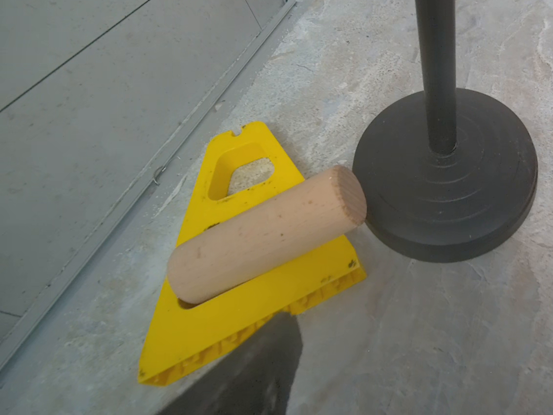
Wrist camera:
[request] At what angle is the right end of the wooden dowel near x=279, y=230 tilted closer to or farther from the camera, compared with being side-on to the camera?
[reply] 33 deg closer.
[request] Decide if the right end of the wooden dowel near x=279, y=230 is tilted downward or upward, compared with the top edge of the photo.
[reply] Up.
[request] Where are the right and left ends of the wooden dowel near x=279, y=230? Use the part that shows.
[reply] x=361, y=187 and x=170, y=288
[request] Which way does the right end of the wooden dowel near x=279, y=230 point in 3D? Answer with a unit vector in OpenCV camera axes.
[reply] (0.77, -0.40, -0.50)
